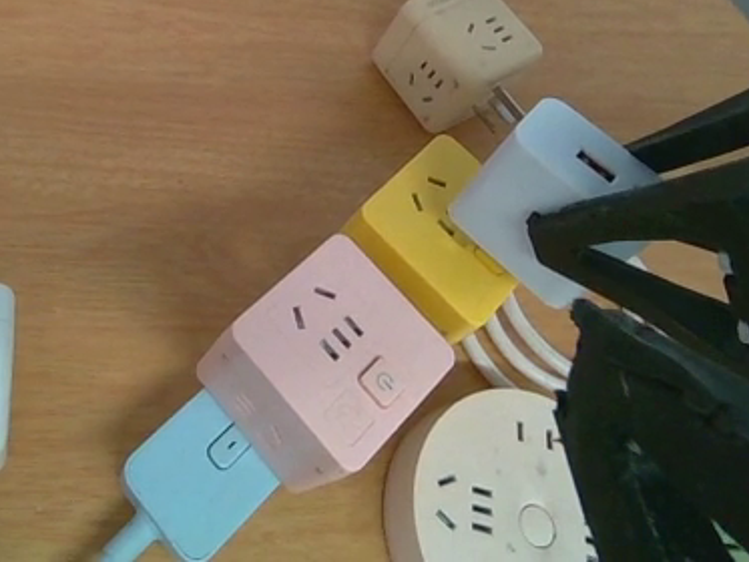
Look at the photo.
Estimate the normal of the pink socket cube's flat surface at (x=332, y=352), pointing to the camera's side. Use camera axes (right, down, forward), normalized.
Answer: (0.39, -0.34, -0.86)
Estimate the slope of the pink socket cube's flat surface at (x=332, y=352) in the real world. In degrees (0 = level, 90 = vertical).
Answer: 0 deg
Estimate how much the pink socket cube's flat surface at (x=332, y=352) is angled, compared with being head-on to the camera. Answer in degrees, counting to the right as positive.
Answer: 21
